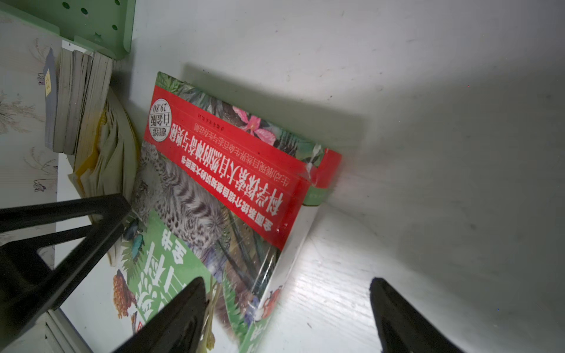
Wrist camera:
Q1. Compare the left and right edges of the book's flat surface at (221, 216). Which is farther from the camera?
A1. the left edge

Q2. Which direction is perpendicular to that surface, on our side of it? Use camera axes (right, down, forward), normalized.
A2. x=-0.51, y=0.00, z=-0.86

